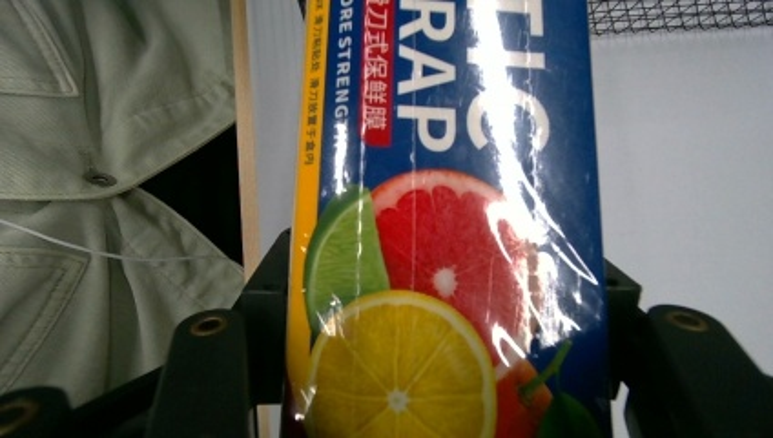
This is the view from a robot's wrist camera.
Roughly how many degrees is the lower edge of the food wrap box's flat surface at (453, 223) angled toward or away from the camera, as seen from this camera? 7° toward the camera.
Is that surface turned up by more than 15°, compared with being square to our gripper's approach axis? Yep.
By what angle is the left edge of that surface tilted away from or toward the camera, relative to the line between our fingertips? 1° away from the camera.
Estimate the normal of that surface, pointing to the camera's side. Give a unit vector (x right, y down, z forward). (-0.01, -0.14, -0.99)
